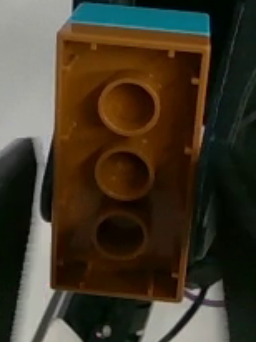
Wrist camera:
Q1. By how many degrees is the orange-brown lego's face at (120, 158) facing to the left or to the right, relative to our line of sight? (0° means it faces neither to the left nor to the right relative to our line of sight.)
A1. 6° left.

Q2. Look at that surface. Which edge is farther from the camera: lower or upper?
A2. Lower.

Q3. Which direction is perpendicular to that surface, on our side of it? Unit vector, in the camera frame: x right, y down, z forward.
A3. [-0.09, 0.36, -0.93]

